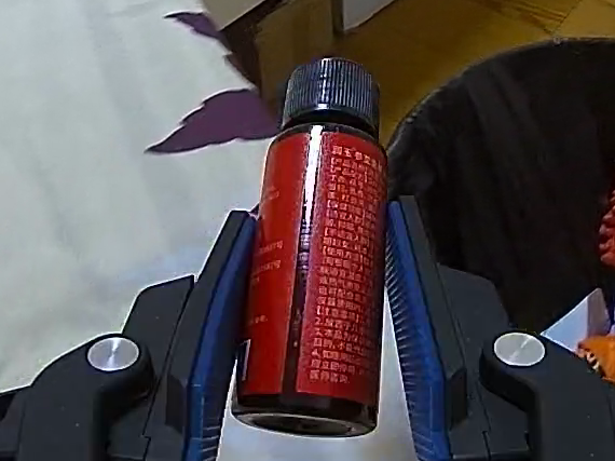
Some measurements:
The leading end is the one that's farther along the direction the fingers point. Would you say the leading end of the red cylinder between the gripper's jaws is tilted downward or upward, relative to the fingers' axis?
upward
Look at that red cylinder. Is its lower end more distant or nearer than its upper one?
nearer
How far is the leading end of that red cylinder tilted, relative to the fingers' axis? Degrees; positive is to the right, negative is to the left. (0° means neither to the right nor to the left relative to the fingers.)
7
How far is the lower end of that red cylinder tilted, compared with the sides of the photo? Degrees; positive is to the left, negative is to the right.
6
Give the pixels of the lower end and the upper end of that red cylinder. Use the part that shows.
x=300, y=434 and x=341, y=59
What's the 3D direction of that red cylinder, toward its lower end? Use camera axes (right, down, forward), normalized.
(-0.11, 0.88, -0.46)
